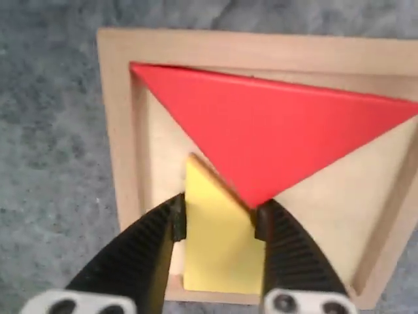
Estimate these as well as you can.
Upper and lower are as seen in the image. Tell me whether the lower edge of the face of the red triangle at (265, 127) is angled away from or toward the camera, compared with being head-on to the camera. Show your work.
Normal (right, down, forward): [-0.08, 0.48, -0.87]
Result: away

